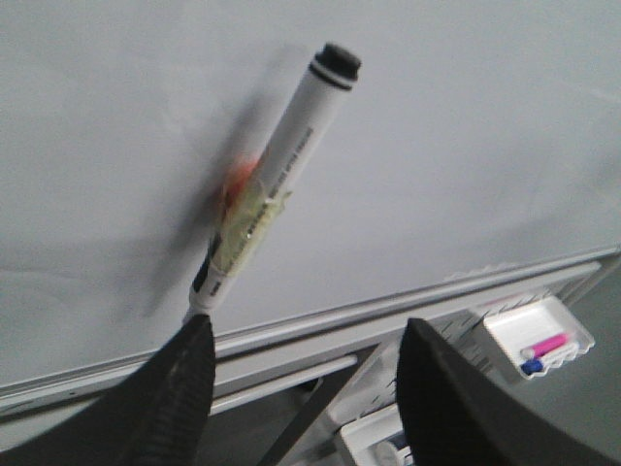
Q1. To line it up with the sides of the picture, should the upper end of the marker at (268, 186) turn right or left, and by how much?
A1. Turn it left by 29°

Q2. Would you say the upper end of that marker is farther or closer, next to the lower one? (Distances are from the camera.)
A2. Closer

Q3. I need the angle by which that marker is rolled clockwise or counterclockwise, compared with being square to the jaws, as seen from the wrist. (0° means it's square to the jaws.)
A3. Clockwise by 26°

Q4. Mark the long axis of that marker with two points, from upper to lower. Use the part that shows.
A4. (345, 50) and (191, 321)

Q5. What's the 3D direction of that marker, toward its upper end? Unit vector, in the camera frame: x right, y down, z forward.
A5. [0.48, -0.73, -0.50]

